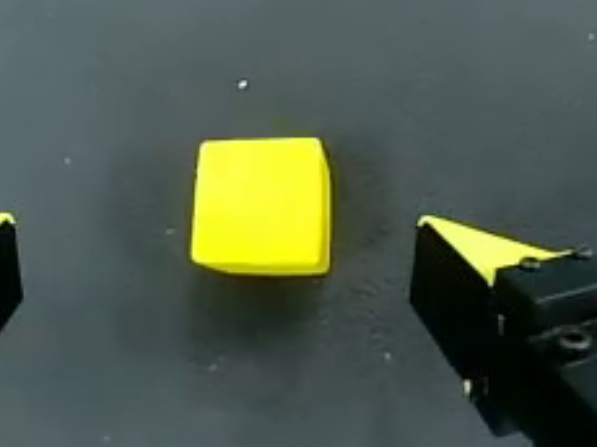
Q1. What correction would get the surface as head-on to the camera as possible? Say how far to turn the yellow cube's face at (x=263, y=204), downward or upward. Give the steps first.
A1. Normal (right, down, forward): (-0.11, -0.17, -0.98)
Result: Turn it 12 degrees down

